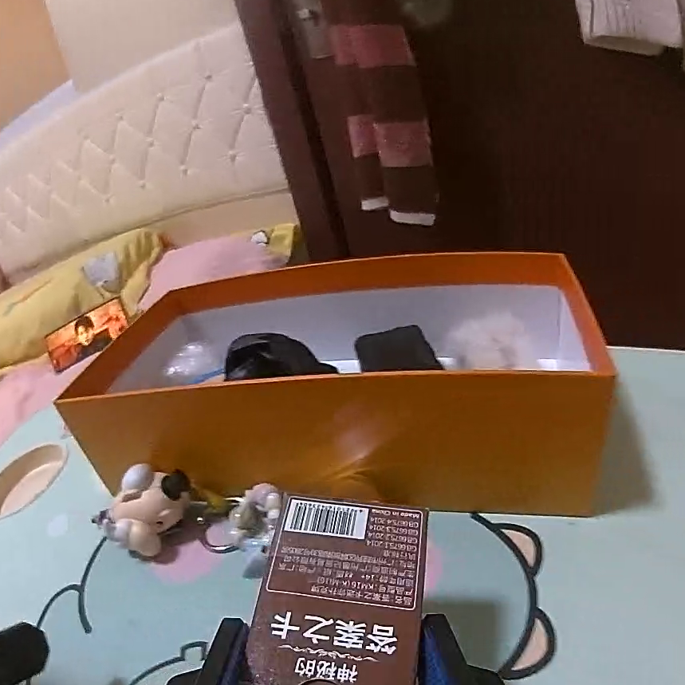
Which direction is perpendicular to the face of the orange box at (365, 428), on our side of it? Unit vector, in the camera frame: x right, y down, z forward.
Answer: [-0.22, 0.50, -0.84]
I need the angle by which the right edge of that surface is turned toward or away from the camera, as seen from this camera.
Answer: Toward by 14°
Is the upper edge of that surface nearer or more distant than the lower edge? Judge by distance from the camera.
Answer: Nearer
